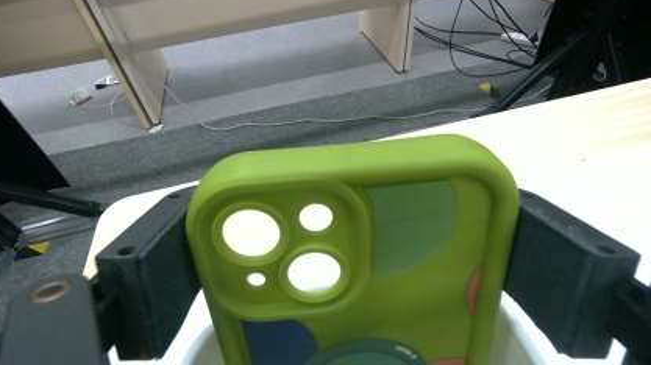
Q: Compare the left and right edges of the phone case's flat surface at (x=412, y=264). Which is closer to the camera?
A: the left edge
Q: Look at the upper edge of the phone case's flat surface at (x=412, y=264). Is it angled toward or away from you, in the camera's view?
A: toward me
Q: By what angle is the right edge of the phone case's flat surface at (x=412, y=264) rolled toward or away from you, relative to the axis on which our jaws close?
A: 6 degrees away from me
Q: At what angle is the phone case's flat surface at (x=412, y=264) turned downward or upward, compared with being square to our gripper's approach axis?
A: 5 degrees downward
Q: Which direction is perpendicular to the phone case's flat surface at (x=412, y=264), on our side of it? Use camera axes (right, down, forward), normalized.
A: [0.11, 0.40, -0.91]
